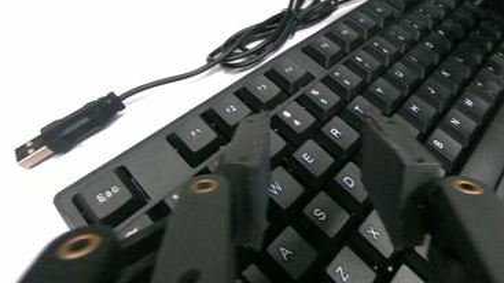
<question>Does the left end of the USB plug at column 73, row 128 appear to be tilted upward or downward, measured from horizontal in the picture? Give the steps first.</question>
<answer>Ends: left column 18, row 162; right column 120, row 100
Result: Down</answer>
